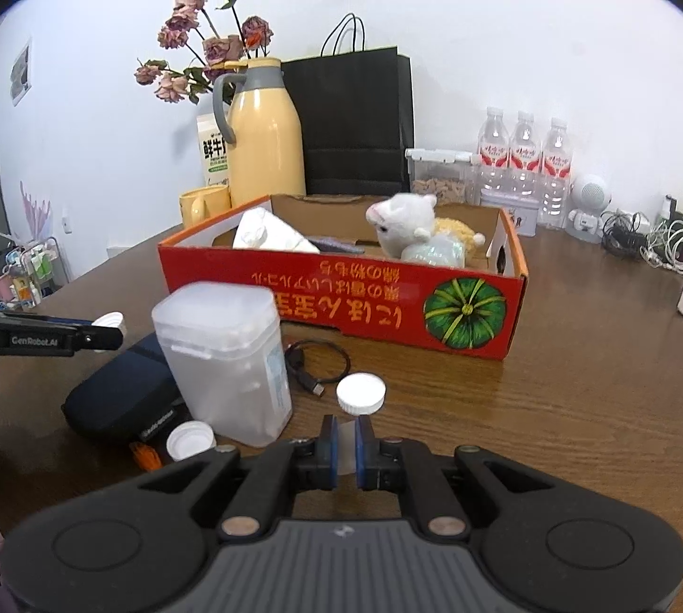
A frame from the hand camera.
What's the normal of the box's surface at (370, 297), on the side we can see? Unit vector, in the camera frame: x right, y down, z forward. x=-0.34, y=0.50, z=-0.80
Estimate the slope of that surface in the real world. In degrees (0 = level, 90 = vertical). 88 degrees.
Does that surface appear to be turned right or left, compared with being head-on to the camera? Left.
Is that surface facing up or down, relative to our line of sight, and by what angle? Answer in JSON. {"direction": "down", "degrees": 30}
